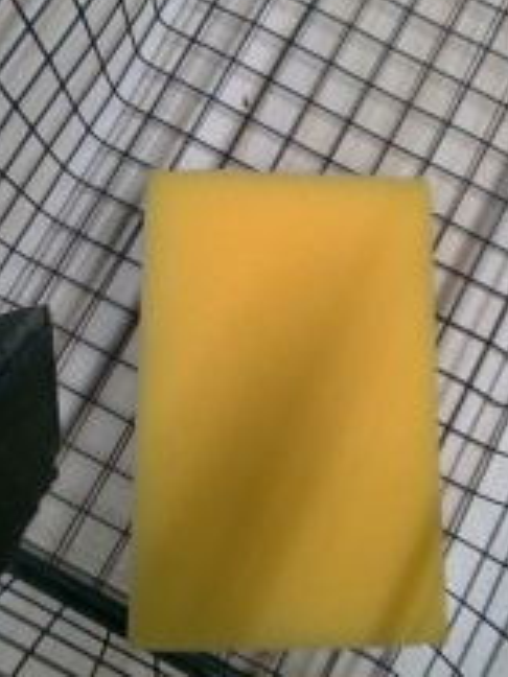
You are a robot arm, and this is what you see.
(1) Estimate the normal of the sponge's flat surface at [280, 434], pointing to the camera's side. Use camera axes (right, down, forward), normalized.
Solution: x=0.05, y=-0.11, z=-0.99
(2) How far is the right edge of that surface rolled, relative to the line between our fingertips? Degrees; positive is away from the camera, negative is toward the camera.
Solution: 3
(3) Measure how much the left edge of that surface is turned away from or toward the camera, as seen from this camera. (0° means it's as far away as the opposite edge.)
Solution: 5° toward the camera.
